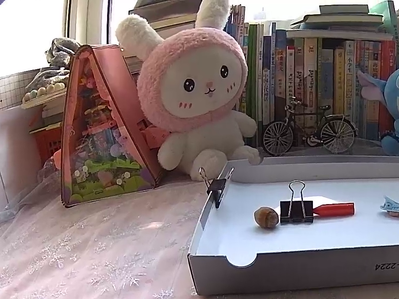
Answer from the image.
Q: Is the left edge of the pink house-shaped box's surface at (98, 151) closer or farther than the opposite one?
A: farther
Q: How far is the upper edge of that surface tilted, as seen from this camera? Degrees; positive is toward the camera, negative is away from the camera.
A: 7
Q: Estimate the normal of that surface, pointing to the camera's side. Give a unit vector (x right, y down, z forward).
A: [-0.15, 0.10, -0.98]
